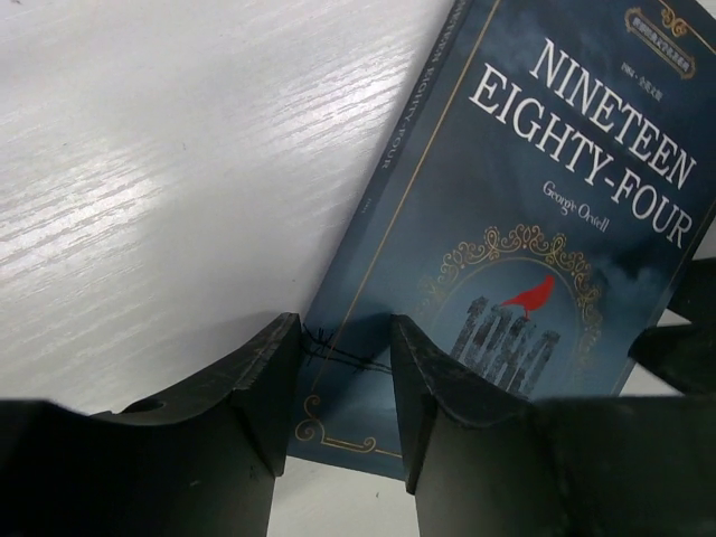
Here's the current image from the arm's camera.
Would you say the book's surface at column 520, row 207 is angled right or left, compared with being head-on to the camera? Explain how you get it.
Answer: Normal (right, down, forward): x=0.27, y=0.19, z=-0.95
Result: right
